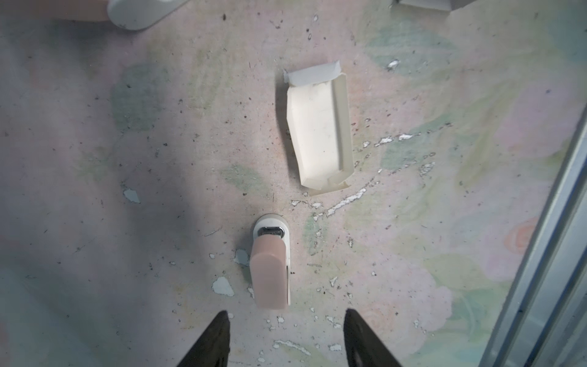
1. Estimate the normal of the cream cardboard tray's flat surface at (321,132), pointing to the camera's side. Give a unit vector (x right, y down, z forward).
(0.02, 0.29, -0.96)
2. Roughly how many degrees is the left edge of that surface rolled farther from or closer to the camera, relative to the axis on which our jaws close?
Farther from the camera by 2°.
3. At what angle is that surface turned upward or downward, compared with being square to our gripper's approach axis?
Upward by 5°.
